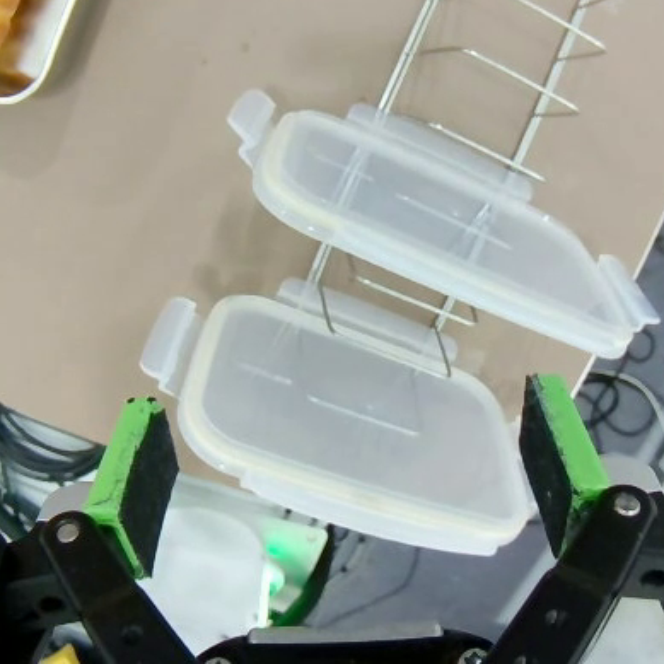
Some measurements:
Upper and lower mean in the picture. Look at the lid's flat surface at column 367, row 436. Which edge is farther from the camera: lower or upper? Upper.
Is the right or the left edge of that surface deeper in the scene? Right.
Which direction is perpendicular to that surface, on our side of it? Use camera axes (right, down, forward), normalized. [0.37, -0.79, -0.50]
